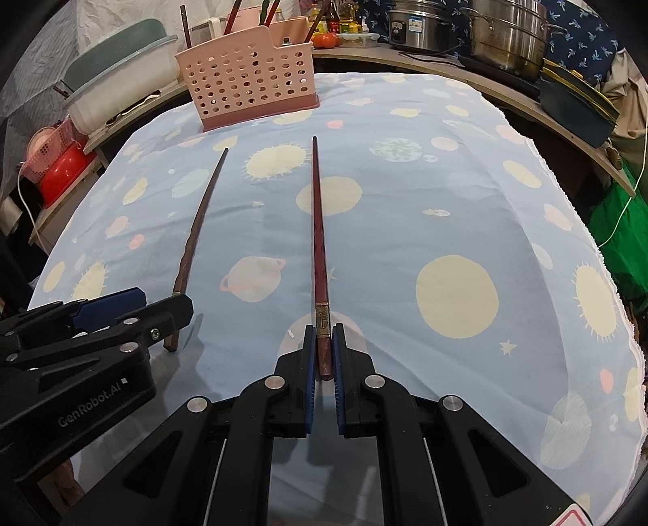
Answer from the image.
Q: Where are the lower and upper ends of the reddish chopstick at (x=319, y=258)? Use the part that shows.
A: (x=326, y=379) and (x=314, y=136)
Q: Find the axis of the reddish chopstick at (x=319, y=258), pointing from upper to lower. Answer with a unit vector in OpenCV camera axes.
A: (0.05, 0.79, -0.61)
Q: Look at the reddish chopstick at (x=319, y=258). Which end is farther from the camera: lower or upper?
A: The upper end
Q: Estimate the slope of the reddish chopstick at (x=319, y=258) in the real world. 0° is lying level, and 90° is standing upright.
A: 1 degree
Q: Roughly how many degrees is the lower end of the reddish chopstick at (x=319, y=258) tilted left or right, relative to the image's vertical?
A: Right by 3 degrees
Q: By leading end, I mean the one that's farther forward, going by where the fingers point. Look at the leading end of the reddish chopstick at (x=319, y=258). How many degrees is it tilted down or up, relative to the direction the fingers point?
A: Up by 40 degrees
